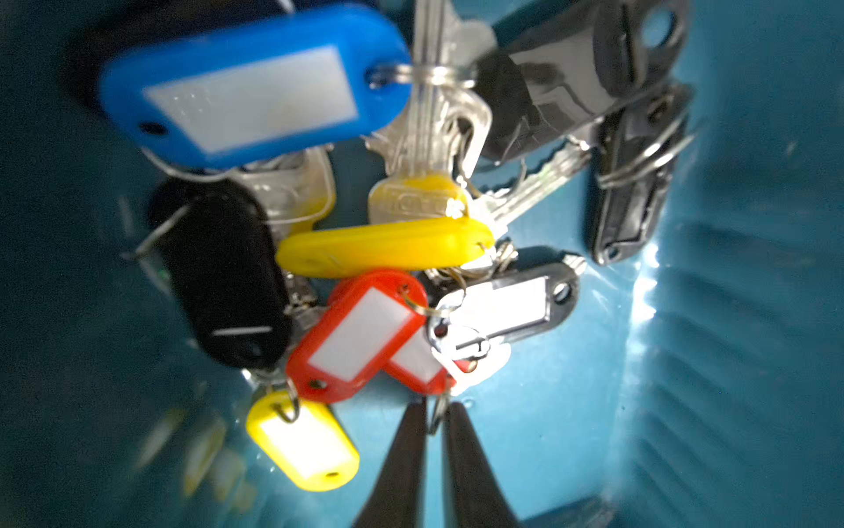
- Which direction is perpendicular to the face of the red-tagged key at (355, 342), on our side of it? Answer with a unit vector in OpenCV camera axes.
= (0.14, 0.46, -0.87)
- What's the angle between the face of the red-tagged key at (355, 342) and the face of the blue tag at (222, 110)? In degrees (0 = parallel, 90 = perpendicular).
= 34°
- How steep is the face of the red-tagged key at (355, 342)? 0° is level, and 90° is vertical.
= 4°
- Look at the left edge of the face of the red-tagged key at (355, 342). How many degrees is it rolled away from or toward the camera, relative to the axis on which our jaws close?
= Toward by 9°
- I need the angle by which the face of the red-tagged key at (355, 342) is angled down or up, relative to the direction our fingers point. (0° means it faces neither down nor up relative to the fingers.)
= 0°
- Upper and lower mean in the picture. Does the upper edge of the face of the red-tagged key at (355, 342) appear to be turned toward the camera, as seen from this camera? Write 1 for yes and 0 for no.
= 1
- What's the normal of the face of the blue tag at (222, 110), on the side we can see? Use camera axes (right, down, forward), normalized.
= (0.21, 0.86, -0.46)
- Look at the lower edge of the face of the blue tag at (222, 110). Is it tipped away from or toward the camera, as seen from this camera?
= Away
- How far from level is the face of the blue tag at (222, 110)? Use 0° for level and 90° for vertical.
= 34°
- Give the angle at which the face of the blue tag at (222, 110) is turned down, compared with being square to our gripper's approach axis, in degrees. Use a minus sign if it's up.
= 34
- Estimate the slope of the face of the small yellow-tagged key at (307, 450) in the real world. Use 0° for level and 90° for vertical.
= 2°
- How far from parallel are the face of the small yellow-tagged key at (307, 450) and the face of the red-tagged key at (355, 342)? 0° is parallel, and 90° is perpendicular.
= 4°
